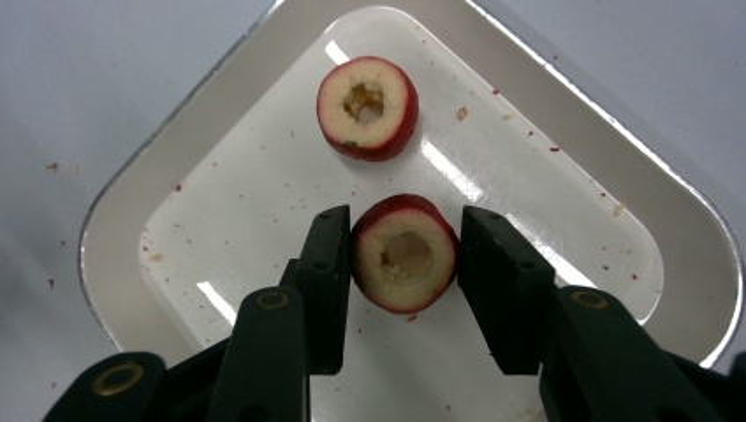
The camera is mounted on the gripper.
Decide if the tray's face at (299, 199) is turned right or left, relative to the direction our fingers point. left
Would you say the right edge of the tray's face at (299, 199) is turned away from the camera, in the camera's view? no
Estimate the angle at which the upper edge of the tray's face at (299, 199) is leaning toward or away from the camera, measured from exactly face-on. away from the camera by 7 deg
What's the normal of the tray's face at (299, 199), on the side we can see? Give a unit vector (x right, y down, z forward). x=-0.21, y=-0.08, z=-0.97
